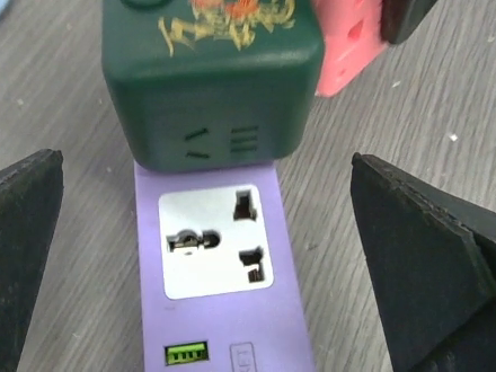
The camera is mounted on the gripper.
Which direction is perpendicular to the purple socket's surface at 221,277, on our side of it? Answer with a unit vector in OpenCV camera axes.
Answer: [0.05, -0.33, -0.94]
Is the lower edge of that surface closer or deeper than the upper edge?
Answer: Closer
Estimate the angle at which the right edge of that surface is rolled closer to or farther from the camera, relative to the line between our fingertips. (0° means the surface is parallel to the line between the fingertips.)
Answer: 0°
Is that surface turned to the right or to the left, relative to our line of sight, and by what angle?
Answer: 0°
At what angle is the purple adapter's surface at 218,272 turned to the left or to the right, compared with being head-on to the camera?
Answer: 0°
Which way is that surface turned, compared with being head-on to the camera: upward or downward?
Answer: Up
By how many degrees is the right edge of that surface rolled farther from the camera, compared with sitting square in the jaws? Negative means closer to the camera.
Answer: 0
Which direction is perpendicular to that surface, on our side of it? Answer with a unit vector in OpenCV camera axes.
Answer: [0.05, -0.33, -0.94]
